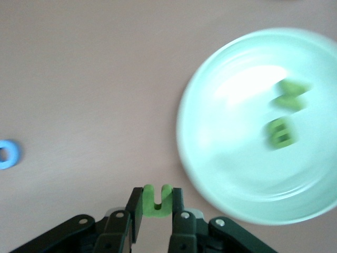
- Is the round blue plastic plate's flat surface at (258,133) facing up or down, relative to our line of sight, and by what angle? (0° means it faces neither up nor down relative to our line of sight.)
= 0°.
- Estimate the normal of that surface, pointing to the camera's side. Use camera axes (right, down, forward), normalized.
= x=-0.03, y=-0.03, z=-1.00
